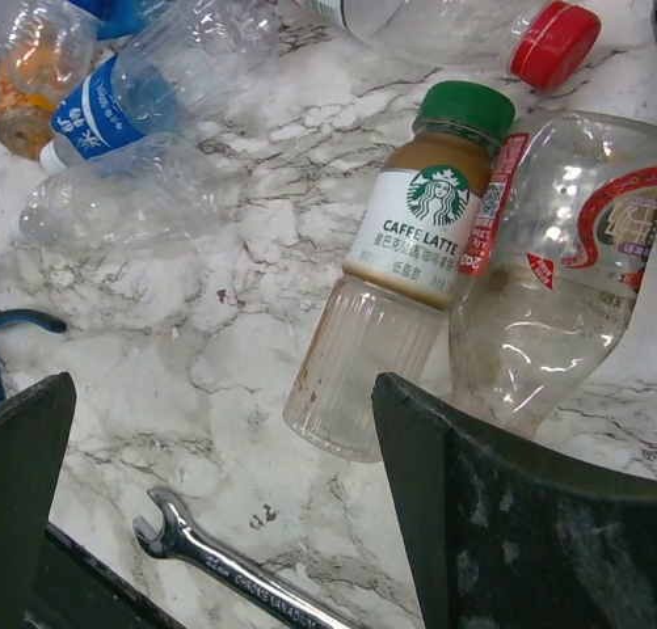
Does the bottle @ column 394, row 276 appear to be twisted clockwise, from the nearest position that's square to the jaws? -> yes
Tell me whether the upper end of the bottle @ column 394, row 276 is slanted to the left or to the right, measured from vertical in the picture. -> right
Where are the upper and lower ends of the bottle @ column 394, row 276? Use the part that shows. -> column 484, row 86 and column 314, row 443
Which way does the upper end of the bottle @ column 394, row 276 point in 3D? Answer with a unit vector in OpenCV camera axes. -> [0.42, -0.91, -0.06]
